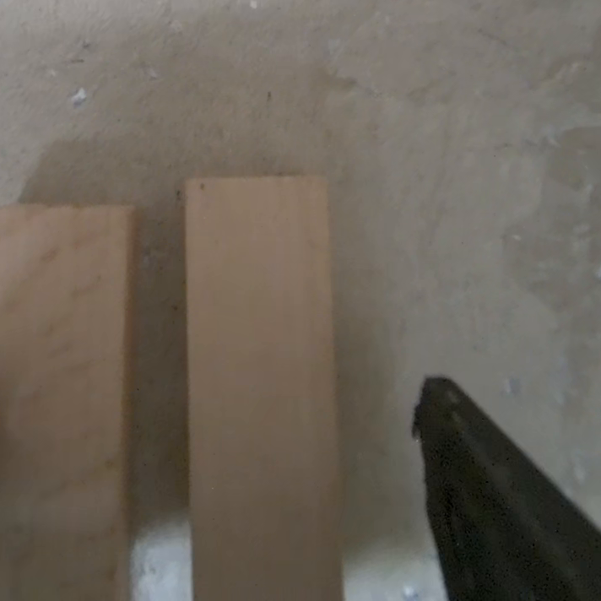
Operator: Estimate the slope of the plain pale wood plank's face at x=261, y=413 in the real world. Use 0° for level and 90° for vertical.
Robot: 1 degree
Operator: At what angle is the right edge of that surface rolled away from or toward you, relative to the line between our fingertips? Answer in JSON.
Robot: {"direction": "toward", "degrees": 1}
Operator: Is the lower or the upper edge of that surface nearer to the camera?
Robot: Upper
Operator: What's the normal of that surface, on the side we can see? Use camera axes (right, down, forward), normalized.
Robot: [0.18, 0.17, -0.97]
